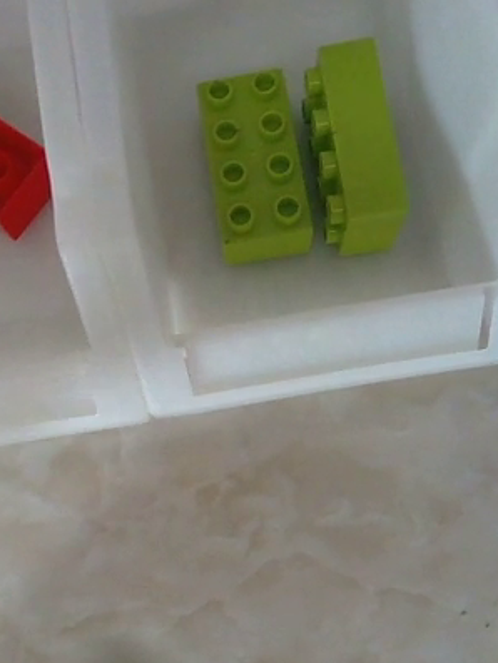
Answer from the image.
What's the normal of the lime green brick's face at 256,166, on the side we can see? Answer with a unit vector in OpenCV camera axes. [0.03, -0.27, -0.96]
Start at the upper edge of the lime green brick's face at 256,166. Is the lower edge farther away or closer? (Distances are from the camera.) closer
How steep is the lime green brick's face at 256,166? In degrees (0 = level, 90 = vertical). 3 degrees
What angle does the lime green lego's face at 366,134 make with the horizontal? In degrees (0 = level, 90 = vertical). 1 degree
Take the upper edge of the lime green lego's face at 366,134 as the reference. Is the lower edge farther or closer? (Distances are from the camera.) closer
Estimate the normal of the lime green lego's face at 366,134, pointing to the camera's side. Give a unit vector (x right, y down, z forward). [-0.05, -0.27, -0.96]
